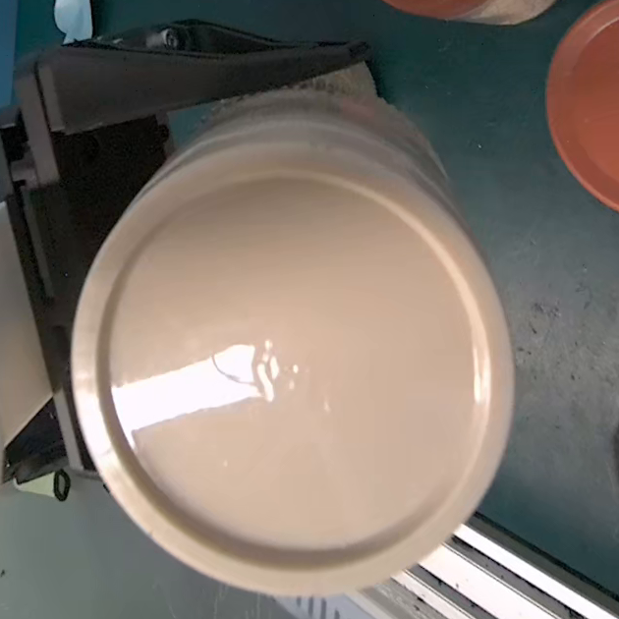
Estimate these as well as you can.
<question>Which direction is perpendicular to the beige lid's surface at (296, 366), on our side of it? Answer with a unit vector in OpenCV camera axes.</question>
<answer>[-0.14, 0.39, -0.91]</answer>
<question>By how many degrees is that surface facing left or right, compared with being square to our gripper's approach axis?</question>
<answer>left by 11 degrees</answer>
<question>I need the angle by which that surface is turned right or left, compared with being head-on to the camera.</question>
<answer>left by 10 degrees</answer>
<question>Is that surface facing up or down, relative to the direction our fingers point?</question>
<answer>up</answer>
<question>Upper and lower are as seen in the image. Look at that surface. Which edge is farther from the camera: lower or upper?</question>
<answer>lower</answer>
